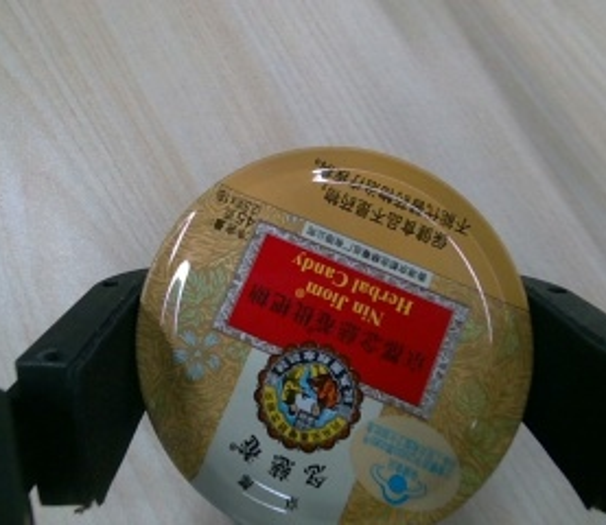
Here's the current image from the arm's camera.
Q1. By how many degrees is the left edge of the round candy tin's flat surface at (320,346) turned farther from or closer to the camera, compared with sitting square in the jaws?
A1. farther by 2°

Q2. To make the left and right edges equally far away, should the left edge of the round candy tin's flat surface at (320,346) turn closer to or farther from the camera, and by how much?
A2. turn it farther from the camera by 4°

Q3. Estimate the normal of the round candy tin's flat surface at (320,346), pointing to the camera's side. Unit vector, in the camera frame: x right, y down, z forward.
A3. (0.03, -0.07, -1.00)

